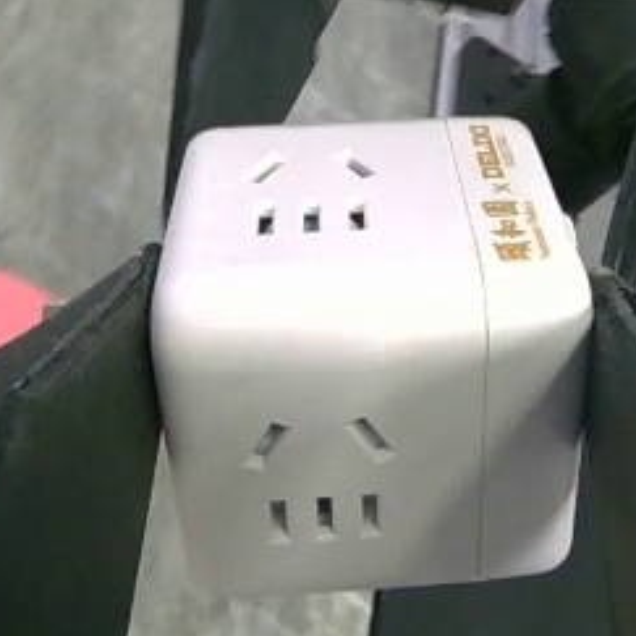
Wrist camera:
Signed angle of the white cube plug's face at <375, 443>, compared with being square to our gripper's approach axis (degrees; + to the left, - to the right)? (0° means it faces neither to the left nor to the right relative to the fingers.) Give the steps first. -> Normal (right, down, forward): x=0.01, y=0.58, z=-0.81
Fingers: x=0.07, y=-0.85, z=0.52
Result: -7
